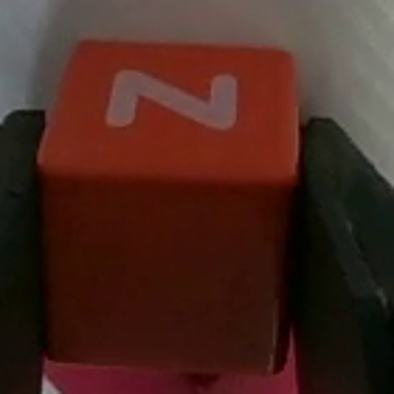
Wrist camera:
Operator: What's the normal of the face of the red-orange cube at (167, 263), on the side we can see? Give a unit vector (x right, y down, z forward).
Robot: [-0.05, 0.56, -0.83]
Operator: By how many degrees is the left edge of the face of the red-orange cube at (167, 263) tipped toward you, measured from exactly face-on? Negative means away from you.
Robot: -5
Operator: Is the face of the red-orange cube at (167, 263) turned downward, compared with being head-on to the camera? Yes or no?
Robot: Yes
